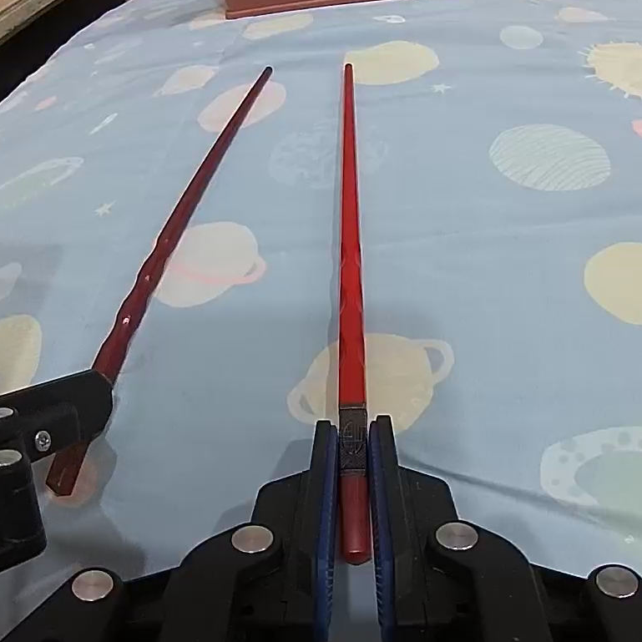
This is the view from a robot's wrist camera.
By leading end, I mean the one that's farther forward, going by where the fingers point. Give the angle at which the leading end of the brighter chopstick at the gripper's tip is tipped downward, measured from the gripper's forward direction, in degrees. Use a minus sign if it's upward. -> -35
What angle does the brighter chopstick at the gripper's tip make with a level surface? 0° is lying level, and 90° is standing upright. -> 2 degrees
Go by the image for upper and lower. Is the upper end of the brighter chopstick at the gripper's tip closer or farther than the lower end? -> farther
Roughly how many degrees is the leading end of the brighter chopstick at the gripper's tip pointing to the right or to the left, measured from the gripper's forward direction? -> 1 degree to the left
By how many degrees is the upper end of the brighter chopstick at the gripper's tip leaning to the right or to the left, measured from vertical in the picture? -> 1 degree to the left
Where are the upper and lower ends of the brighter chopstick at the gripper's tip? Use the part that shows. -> (x=346, y=63) and (x=356, y=564)
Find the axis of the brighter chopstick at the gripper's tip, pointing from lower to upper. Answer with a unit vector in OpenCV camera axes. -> (0.02, -0.77, 0.64)
